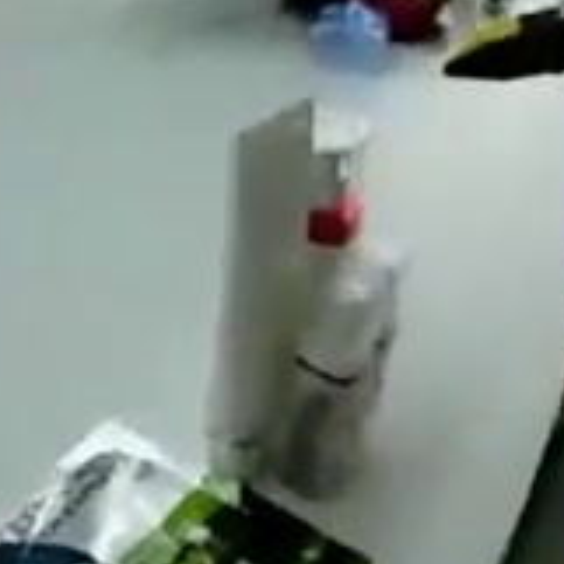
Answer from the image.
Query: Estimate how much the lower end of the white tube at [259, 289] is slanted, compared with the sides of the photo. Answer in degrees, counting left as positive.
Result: 7
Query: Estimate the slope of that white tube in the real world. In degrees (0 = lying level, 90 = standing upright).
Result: 88°
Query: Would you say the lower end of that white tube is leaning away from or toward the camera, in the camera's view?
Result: Away
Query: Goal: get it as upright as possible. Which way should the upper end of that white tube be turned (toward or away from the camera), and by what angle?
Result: Turn it toward the camera by 2°
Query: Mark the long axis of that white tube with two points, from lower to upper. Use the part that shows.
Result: [229, 477] and [278, 100]
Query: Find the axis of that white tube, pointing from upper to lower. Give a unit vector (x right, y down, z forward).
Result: x=-0.13, y=0.85, z=0.52
